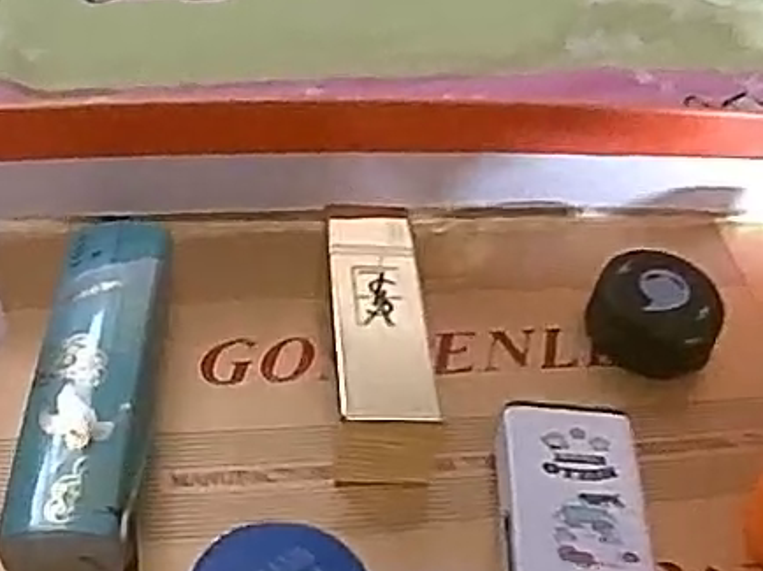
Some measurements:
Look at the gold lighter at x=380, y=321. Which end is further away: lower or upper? upper
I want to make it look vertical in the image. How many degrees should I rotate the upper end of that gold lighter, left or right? turn it 6° right
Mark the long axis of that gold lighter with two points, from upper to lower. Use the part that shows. x=369, y=213 and x=391, y=429
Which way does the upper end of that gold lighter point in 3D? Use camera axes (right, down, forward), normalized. [-0.07, -0.68, 0.73]
